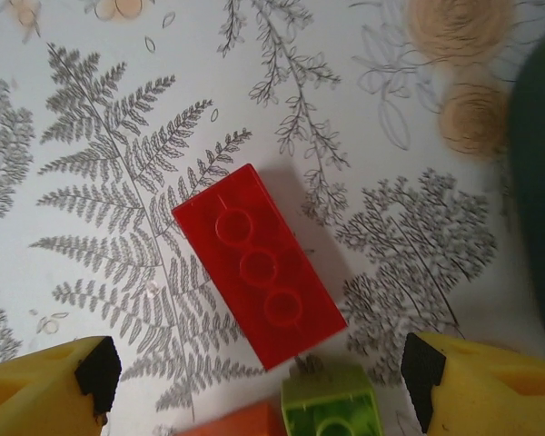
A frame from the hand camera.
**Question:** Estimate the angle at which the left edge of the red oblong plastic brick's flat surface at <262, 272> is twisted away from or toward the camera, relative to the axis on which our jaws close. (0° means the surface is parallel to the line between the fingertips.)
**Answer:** 3 degrees away from the camera.

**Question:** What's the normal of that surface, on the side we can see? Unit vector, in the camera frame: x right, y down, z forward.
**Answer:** x=-0.01, y=0.01, z=-1.00

